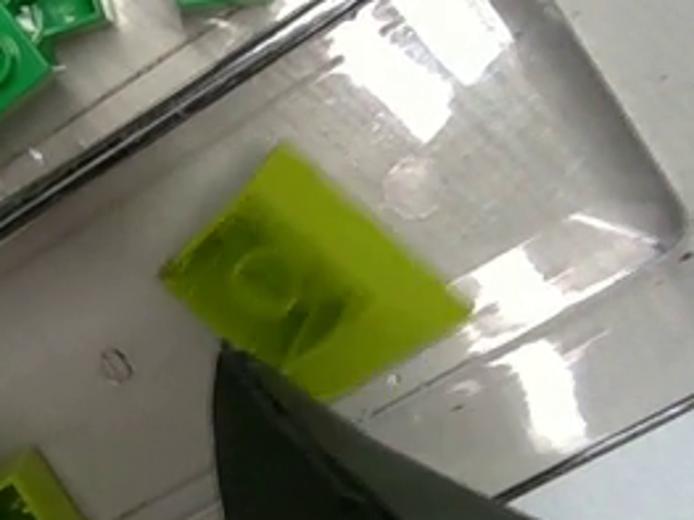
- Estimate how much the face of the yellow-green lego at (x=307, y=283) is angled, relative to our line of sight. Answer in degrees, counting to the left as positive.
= 0
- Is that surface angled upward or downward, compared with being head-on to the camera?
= Down
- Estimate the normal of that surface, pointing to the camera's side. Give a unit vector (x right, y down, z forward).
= [0.03, 0.24, -0.97]
